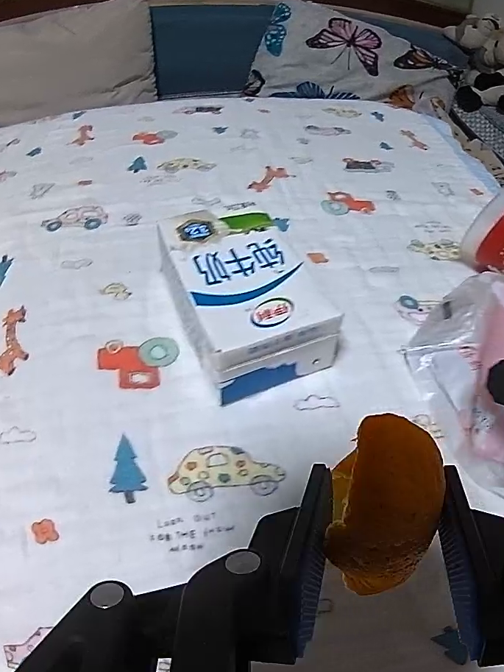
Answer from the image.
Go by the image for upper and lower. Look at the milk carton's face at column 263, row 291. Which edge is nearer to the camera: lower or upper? lower
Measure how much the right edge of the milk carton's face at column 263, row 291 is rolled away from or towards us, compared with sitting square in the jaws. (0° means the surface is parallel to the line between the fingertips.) 13 deg away
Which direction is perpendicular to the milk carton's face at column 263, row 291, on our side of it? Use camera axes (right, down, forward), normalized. [0.02, -0.66, -0.75]
